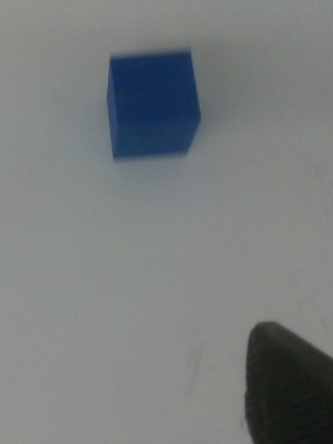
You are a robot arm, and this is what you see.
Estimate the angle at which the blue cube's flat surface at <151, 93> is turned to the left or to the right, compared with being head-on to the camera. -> To the right by 4°
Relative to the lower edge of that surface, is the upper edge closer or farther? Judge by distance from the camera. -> Farther
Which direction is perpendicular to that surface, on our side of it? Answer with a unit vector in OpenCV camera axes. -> [0.10, -0.34, -0.93]
